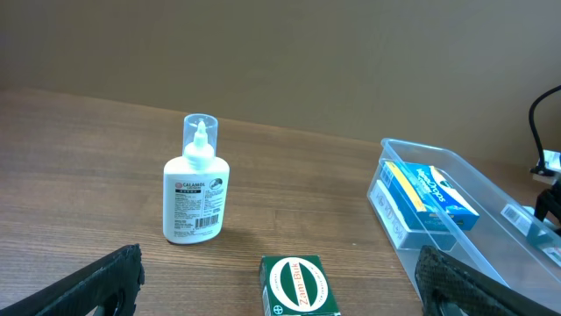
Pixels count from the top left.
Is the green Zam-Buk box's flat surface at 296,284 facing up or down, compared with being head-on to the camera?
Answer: up
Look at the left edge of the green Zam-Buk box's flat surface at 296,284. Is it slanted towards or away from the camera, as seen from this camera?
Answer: towards
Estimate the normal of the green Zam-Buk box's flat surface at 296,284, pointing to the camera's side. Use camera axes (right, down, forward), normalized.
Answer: [0.21, -0.83, -0.51]
